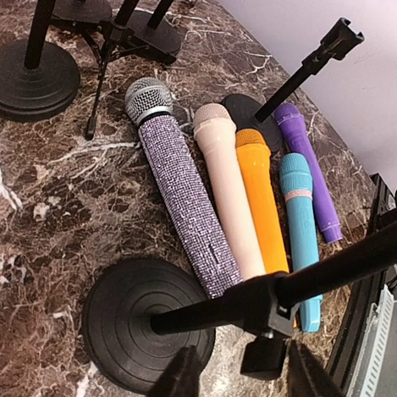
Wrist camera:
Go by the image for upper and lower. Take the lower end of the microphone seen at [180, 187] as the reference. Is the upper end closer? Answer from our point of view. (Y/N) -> N
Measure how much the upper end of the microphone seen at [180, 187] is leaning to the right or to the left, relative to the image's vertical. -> 23 degrees left
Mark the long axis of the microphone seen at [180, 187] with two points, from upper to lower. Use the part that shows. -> [138, 79] and [227, 292]
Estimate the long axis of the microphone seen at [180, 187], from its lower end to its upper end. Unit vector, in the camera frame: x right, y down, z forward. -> (-0.39, -0.90, 0.20)
